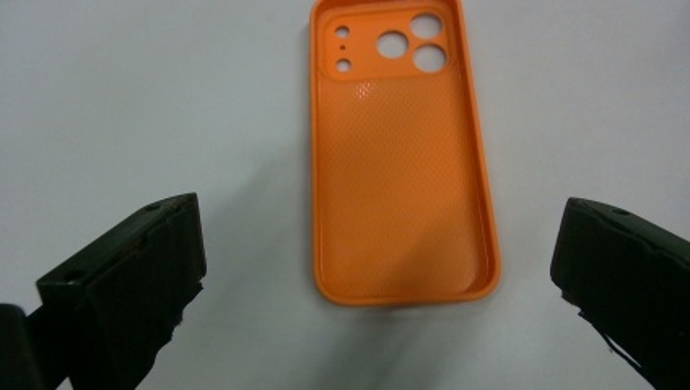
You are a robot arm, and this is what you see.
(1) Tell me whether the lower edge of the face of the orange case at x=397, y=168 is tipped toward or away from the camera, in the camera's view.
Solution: Toward.
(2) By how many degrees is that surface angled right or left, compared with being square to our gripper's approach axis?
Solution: Left by 4°.
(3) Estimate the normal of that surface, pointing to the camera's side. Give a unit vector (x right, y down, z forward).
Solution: (-0.06, -0.29, -0.96)
